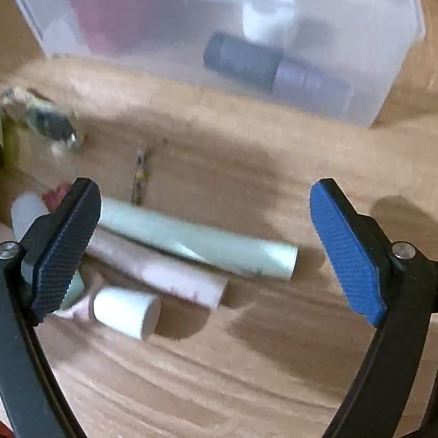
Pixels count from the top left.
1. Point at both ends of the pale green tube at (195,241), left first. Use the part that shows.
(99,207) and (294,267)
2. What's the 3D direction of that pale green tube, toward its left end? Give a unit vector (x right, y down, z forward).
[-0.94, -0.27, 0.19]
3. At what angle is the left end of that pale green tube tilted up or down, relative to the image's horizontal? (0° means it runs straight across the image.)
up by 17°
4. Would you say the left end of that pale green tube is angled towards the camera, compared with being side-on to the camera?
no
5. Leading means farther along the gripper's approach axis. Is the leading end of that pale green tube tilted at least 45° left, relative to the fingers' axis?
yes
